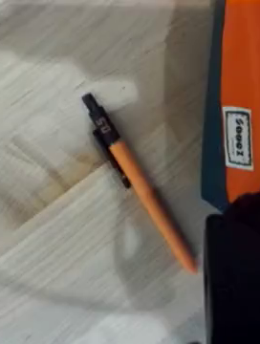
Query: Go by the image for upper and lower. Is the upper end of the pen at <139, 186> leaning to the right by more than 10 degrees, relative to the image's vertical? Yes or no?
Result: No.
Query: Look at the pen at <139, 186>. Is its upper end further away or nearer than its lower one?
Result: Nearer.
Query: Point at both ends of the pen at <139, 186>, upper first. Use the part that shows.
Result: <81, 96> and <195, 272>
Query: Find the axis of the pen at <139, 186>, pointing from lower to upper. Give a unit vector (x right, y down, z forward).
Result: (-0.52, -0.82, -0.24)
